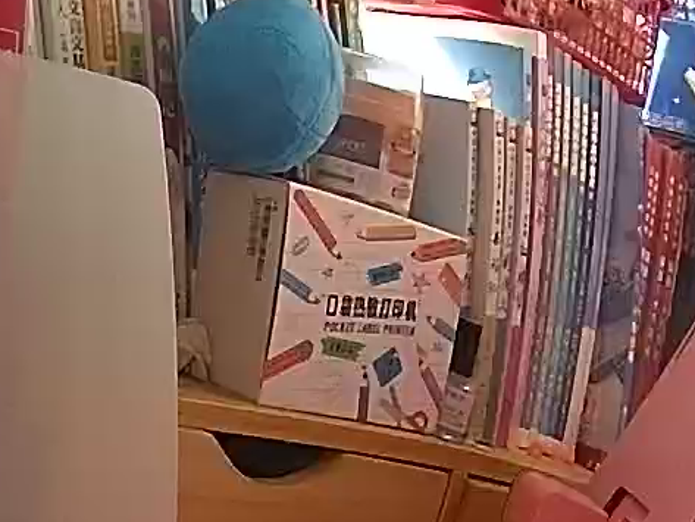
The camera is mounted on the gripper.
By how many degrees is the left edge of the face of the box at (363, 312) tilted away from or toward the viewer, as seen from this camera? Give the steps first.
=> Normal (right, down, forward): (0.67, 0.14, -0.73)
Result: Toward the viewer by 43 deg.
